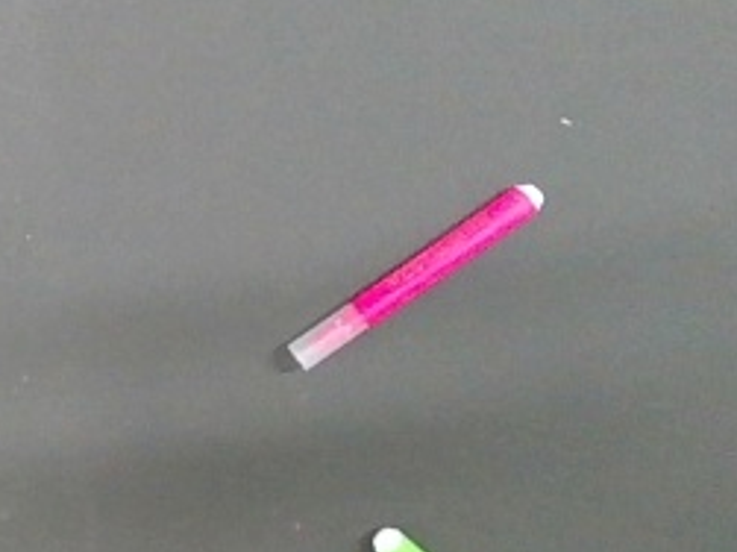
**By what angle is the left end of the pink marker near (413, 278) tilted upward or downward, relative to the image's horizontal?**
35 deg down

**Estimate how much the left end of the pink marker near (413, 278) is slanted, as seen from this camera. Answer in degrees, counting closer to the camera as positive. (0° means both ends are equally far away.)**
13

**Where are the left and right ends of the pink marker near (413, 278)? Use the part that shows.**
(296, 360) and (540, 190)

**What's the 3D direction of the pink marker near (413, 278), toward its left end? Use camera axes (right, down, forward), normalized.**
[-0.79, 0.58, -0.20]

